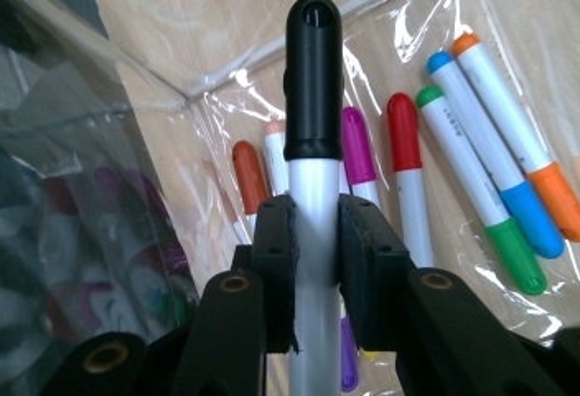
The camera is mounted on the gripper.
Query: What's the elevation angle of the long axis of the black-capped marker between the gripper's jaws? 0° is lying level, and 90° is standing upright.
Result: 1°
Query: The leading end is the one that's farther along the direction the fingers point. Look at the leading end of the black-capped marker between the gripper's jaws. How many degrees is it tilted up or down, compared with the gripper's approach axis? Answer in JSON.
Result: {"direction": "up", "degrees": 73}
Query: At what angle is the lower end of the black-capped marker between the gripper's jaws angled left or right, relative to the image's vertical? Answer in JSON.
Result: {"direction": "right", "degrees": 1}
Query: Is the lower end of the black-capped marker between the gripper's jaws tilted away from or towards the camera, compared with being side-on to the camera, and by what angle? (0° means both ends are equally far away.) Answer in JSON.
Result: {"direction": "away", "degrees": 1}
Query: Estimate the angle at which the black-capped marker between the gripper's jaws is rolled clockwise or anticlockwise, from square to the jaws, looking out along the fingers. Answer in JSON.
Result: {"direction": "anticlockwise", "degrees": 2}
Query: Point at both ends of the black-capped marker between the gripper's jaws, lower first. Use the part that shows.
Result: x=320, y=394 and x=312, y=0
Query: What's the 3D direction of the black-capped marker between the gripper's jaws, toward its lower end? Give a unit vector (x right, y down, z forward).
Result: [0.02, 1.00, 0.01]
